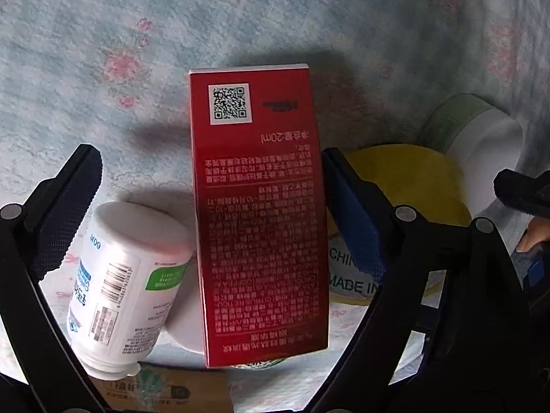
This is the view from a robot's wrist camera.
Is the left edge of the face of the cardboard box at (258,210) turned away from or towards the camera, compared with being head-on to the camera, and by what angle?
7 degrees towards
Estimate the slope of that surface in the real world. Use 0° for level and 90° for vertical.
36 degrees
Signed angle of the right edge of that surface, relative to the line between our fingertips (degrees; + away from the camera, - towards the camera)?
-3
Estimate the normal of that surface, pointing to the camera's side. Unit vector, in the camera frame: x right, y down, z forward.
(0.18, 0.07, -0.98)
